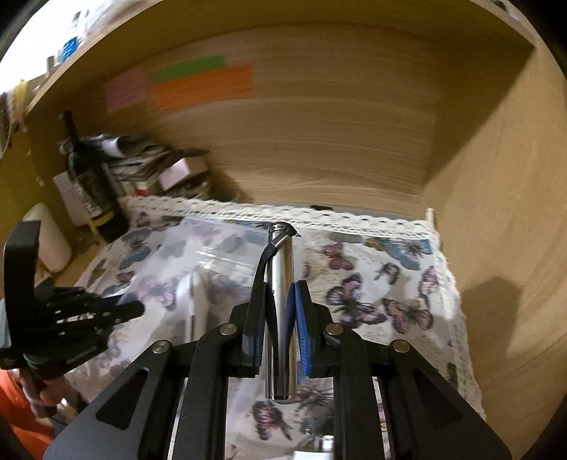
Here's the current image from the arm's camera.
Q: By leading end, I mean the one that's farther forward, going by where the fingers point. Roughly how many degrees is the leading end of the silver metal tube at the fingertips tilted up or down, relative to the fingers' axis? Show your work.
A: Ends: upper (280,237); lower (281,399)
Axis, lower to upper (right, down, forward): [-0.02, -0.83, 0.56]
Fingers: [-0.03, -0.24, 0.97]
Result: 43° up
